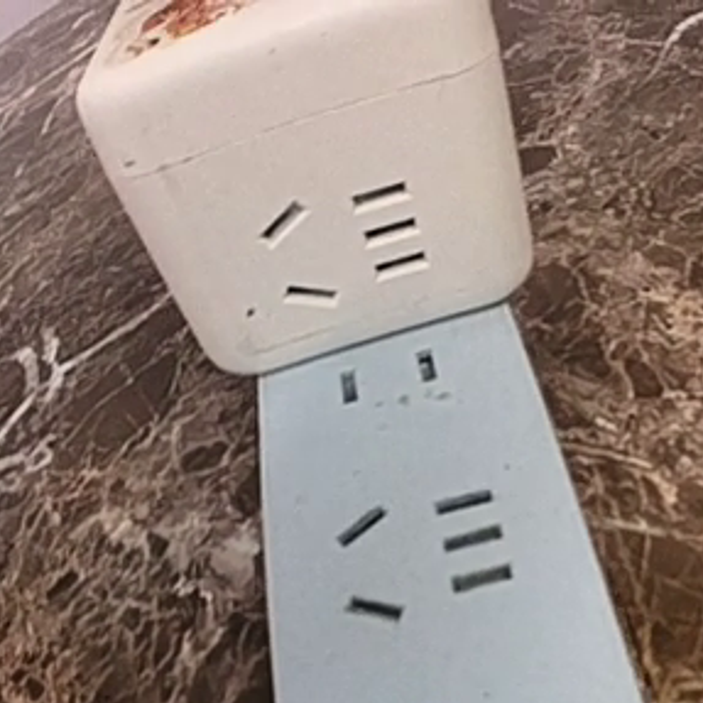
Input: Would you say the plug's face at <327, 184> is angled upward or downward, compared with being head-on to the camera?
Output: down
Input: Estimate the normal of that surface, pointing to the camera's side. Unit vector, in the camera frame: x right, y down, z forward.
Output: [0.10, 0.64, -0.76]
